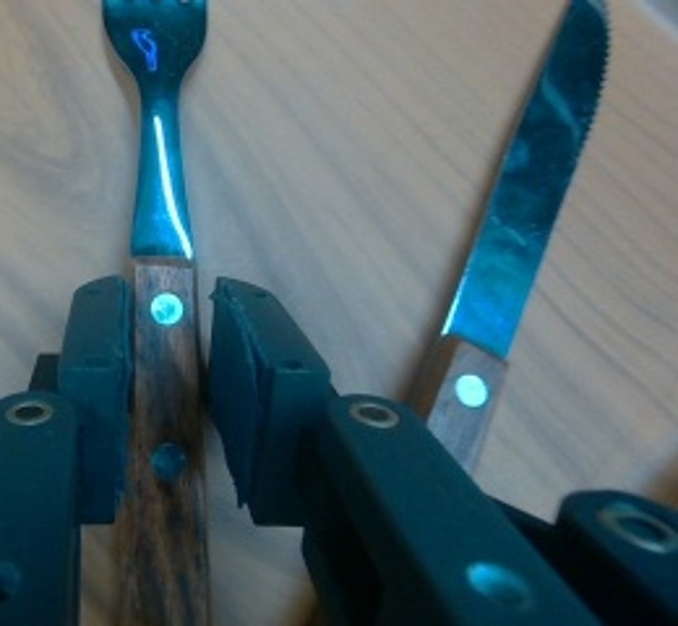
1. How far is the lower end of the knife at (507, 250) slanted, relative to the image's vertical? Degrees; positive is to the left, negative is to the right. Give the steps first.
Ends: lower (429, 454); upper (604, 0)
Result: 21
